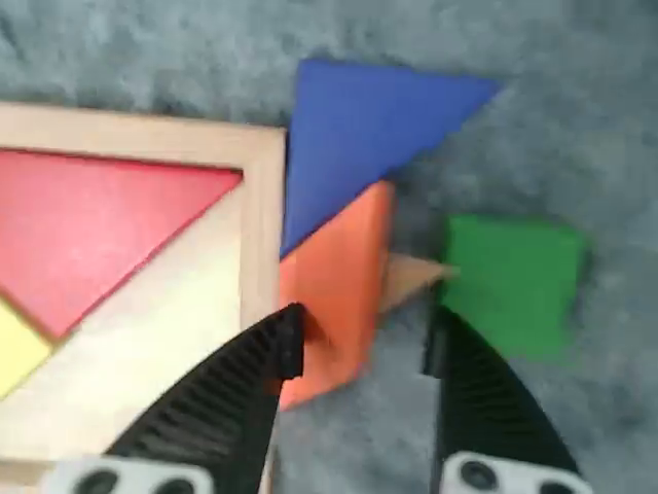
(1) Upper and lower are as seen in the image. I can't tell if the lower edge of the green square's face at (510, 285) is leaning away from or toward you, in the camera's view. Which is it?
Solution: Away.
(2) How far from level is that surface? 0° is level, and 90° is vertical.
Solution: 1 degree.
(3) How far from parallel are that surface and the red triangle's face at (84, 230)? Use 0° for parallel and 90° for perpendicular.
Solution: 3 degrees.
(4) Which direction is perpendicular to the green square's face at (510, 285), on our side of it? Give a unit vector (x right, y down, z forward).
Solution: x=0.03, y=0.29, z=-0.96
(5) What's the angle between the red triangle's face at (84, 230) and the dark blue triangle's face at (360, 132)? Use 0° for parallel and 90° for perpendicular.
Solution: 2 degrees.
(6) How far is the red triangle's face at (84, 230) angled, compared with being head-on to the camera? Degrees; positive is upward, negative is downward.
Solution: -18
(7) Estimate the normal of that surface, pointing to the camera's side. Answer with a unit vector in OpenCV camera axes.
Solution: x=-0.01, y=0.31, z=-0.95
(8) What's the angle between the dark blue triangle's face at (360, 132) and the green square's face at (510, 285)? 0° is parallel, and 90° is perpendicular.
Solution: 2 degrees.
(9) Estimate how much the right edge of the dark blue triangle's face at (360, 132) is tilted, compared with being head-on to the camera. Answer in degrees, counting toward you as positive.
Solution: -4
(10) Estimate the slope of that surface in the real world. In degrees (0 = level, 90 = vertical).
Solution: 2 degrees.
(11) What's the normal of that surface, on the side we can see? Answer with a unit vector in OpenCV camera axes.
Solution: x=0.01, y=0.28, z=-0.96
